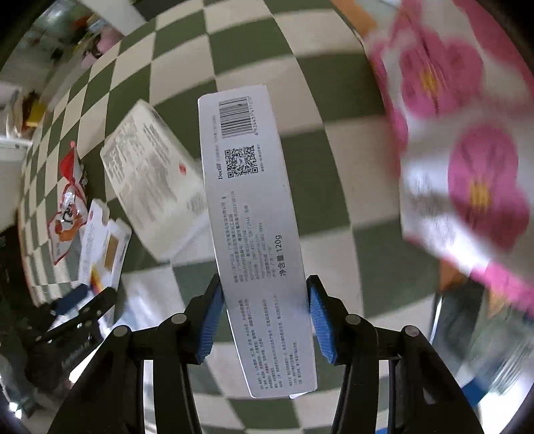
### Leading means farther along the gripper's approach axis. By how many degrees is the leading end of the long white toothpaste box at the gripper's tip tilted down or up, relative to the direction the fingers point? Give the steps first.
Ends: upper <228, 89>; lower <287, 398>
Axis, lower to upper (right, down, forward): x=-0.19, y=-0.98, z=0.08
Fingers: x=-0.01, y=-0.21, z=0.98
Result: 73° up.

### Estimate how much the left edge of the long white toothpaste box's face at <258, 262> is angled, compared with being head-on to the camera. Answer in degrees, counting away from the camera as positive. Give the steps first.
Normal (right, down, forward): x=0.05, y=-0.10, z=-0.99
Result: 0

